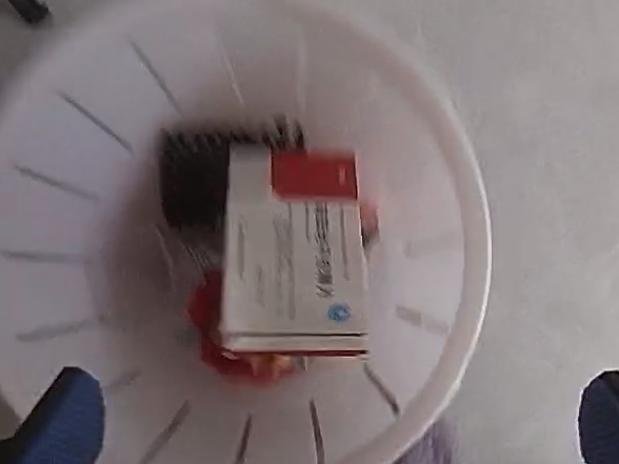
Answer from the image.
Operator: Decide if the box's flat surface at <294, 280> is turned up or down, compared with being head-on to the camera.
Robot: up
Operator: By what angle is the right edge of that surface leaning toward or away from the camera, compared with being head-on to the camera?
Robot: toward by 8 degrees
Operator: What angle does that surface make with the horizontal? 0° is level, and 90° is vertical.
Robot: 13 degrees
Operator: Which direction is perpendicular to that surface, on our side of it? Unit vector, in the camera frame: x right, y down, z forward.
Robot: x=-0.10, y=-0.29, z=-0.95
